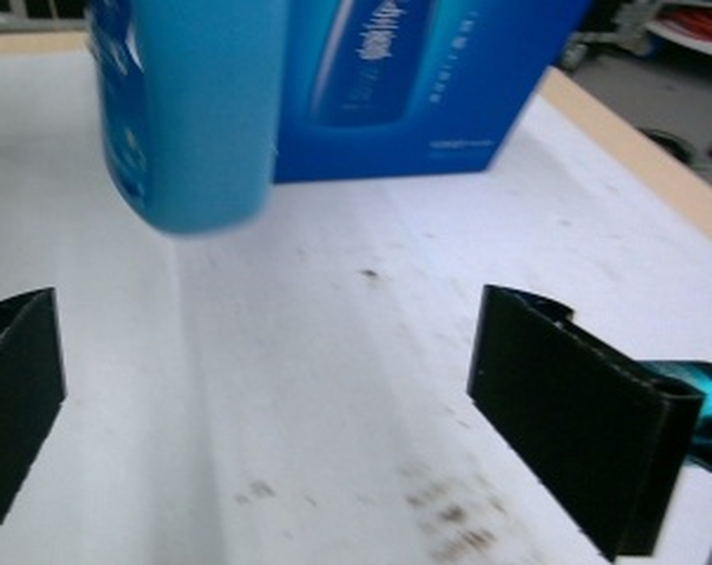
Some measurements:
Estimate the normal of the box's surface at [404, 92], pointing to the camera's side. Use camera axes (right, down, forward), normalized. [0.33, 0.76, -0.56]
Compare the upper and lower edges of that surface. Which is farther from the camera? Lower
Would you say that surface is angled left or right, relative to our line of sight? Right
